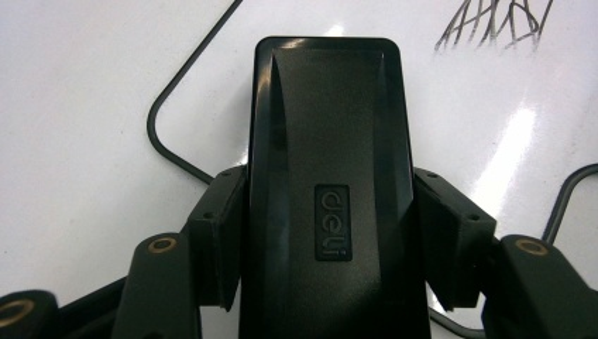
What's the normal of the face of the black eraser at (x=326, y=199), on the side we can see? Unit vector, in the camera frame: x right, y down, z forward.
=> (0.02, -0.32, -0.95)
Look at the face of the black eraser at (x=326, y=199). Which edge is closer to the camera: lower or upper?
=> the lower edge
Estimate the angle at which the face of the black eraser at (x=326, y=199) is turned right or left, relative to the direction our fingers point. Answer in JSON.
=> {"direction": "right", "degrees": 1}
